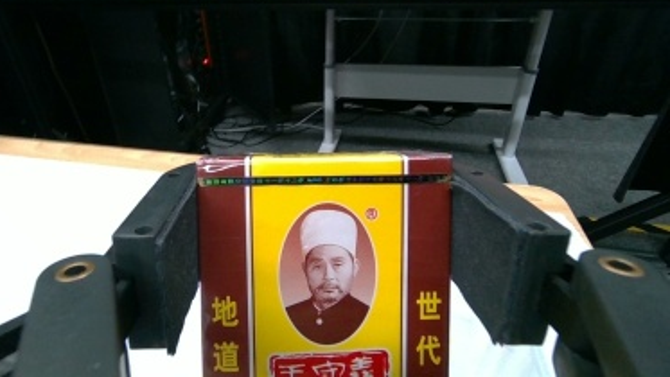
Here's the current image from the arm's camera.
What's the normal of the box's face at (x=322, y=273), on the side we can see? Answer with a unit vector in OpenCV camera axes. x=0.15, y=0.13, z=-0.98
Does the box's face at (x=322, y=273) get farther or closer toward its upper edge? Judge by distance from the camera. Closer.
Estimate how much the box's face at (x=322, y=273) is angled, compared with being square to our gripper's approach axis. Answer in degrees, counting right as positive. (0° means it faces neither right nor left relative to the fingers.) 1
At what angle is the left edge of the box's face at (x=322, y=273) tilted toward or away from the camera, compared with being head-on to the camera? 7 degrees toward.
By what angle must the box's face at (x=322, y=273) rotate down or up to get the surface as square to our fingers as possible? Turn it 15 degrees down.
